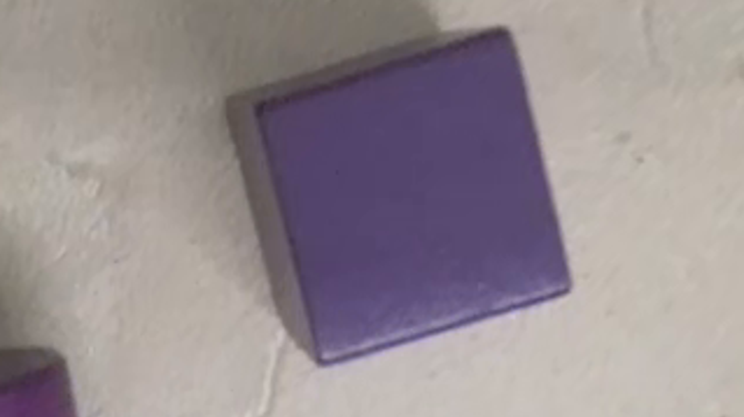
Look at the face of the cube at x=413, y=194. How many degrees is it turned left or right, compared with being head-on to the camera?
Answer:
Right by 12°
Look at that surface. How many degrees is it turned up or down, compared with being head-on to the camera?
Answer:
Down by 5°
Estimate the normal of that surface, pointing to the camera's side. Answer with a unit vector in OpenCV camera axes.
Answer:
(0.18, 0.09, -0.98)
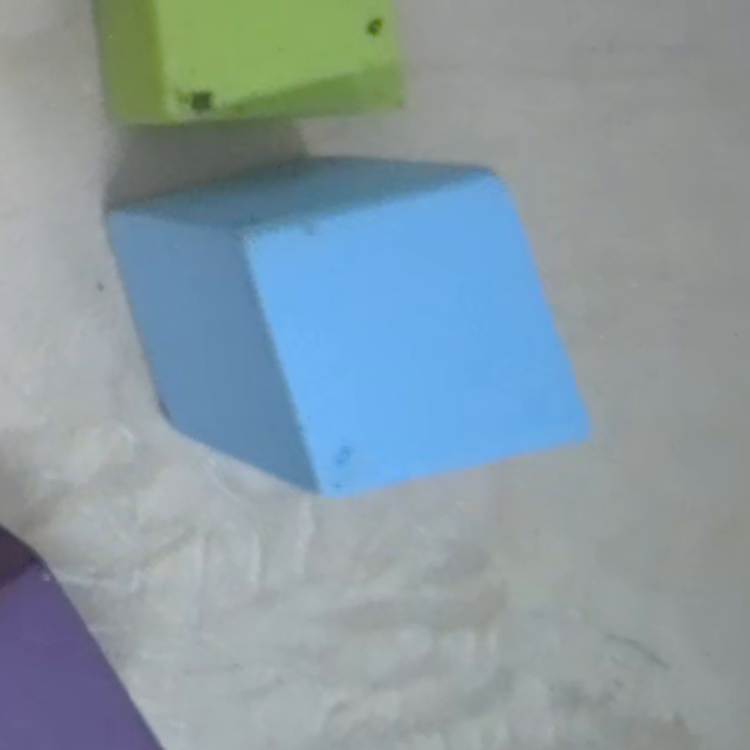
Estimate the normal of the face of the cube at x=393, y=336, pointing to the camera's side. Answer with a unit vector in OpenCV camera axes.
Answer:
(0.57, 0.15, -0.81)
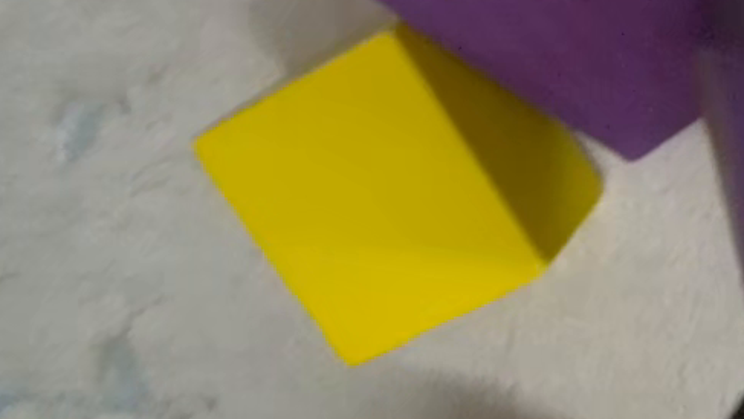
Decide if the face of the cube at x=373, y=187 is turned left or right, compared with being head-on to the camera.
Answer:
Left
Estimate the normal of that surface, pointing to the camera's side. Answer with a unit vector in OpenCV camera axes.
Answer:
(-0.54, 0.51, -0.67)
